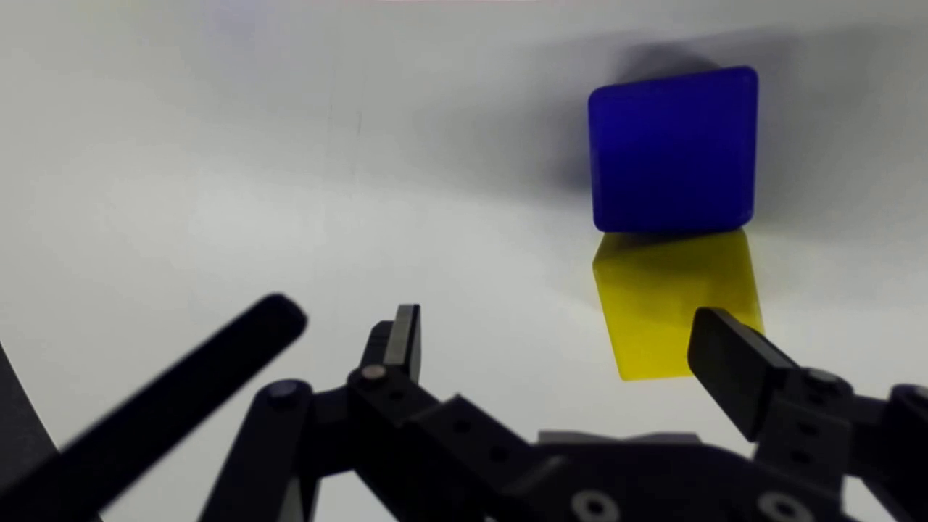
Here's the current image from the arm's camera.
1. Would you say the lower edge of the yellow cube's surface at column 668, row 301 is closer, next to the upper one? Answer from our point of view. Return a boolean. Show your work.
Normal (right, down, forward): [-0.37, 0.33, -0.87]
Result: false
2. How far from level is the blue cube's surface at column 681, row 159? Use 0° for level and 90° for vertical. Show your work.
Normal (right, down, forward): [-0.35, 0.32, -0.88]
Up: [-0.36, 0.29, -0.89]
Result: 2°
